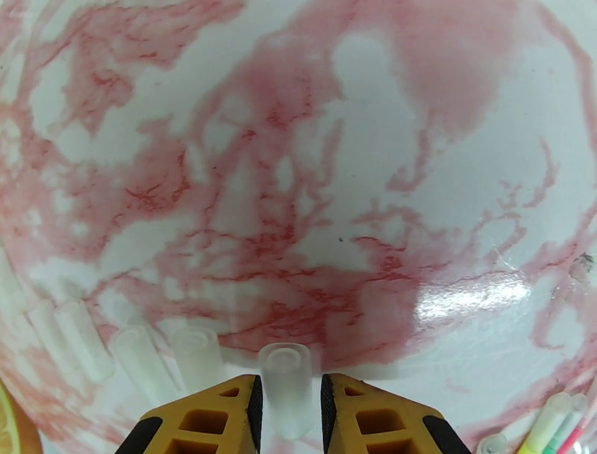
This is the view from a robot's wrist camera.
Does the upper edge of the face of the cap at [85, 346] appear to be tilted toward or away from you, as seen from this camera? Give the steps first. Normal (right, down, forward): x=0.07, y=0.33, z=-0.94
Result: Toward.
